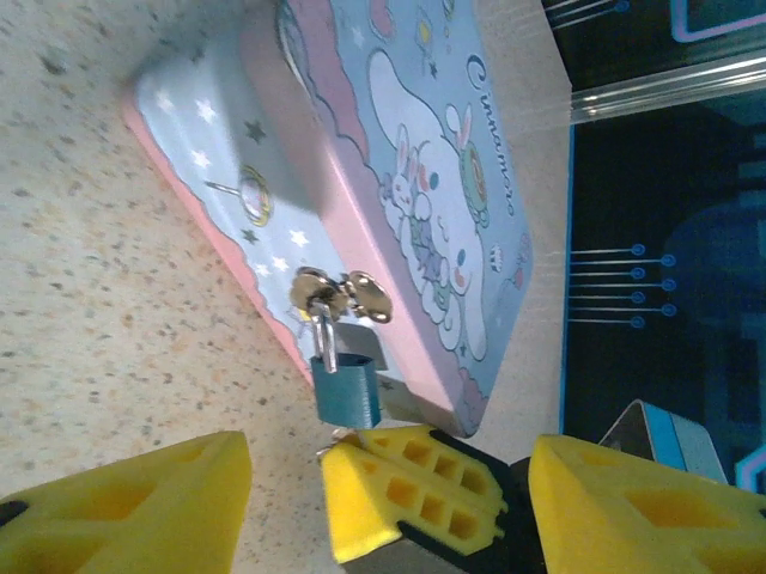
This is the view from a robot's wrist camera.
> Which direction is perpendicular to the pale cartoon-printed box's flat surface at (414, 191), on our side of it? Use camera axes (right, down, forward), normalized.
(0.83, 0.00, -0.56)
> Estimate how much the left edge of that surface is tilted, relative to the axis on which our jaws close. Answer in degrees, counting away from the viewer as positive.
-57
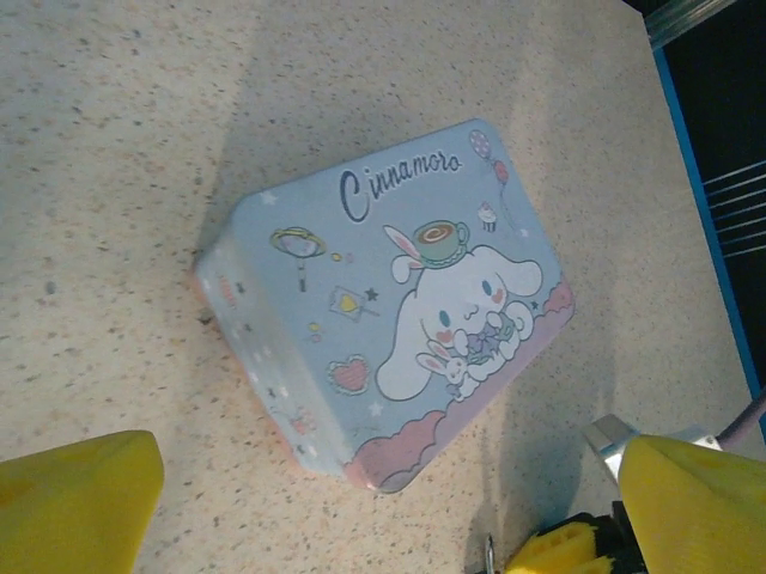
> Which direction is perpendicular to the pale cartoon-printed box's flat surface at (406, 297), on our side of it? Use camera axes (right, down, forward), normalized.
(0.55, -0.22, -0.81)
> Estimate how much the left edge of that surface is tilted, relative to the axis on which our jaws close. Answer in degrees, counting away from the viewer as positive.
-34
